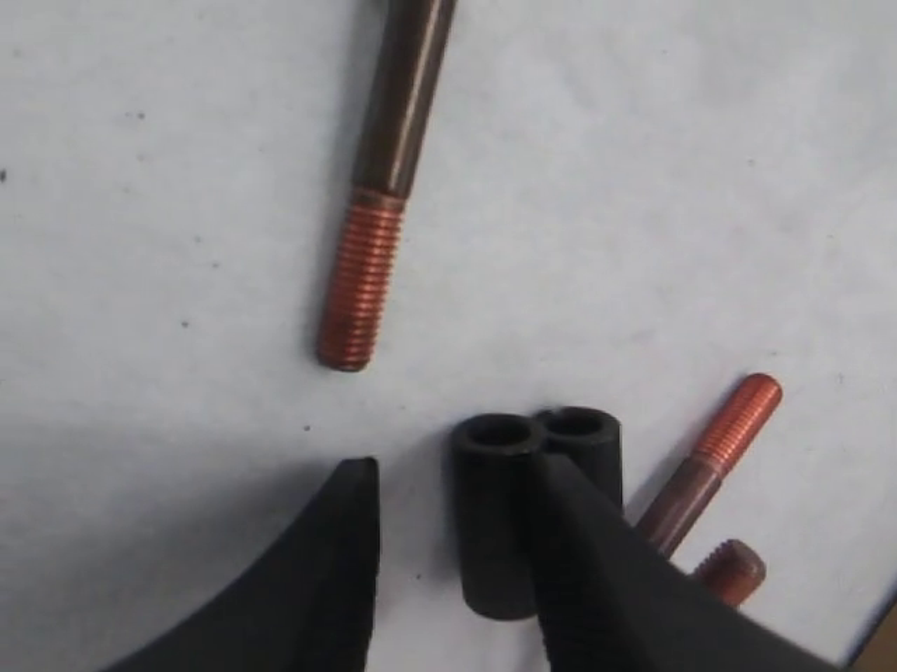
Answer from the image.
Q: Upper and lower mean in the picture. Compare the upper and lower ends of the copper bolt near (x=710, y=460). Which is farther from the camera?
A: upper
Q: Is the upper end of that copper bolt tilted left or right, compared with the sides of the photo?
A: right
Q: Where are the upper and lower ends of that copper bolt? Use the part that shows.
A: (x=769, y=375) and (x=651, y=544)
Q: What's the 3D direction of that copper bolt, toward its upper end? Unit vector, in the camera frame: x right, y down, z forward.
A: (0.65, -0.71, 0.27)
